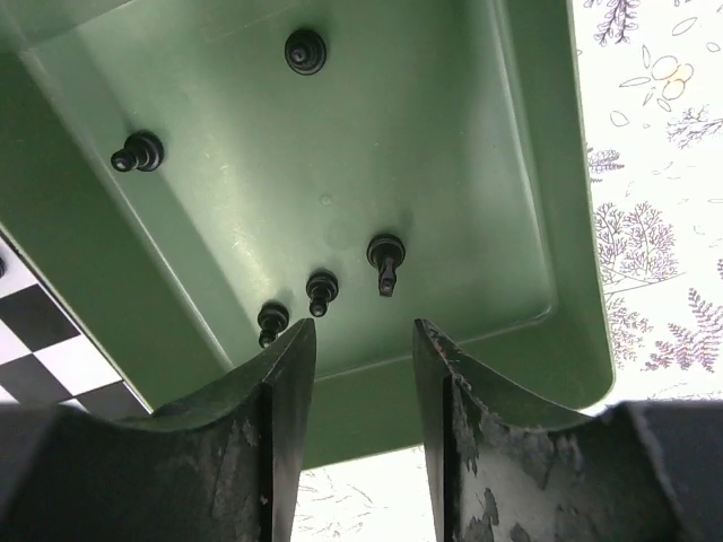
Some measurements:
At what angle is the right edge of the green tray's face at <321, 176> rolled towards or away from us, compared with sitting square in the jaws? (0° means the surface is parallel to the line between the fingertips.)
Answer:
1 degree towards
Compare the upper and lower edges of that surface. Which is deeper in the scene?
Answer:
lower
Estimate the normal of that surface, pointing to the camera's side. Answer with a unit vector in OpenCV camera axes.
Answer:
x=-0.03, y=0.47, z=-0.88
